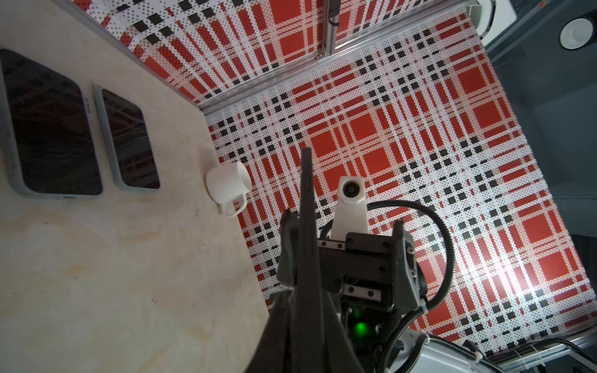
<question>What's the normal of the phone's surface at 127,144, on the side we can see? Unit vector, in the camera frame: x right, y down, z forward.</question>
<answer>(0.93, -0.35, -0.08)</answer>
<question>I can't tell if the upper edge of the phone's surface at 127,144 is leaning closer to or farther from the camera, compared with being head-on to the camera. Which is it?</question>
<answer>Farther.</answer>
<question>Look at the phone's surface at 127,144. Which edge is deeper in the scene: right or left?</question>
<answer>Right.</answer>
